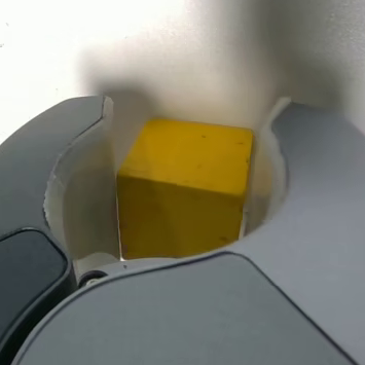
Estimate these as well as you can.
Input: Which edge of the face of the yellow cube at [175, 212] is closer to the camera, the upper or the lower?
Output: Upper.
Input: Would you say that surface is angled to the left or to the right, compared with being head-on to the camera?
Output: Left.
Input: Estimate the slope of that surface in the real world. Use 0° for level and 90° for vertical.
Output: 12°.
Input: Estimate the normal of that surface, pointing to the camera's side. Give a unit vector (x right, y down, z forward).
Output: x=-0.17, y=0.42, z=-0.89
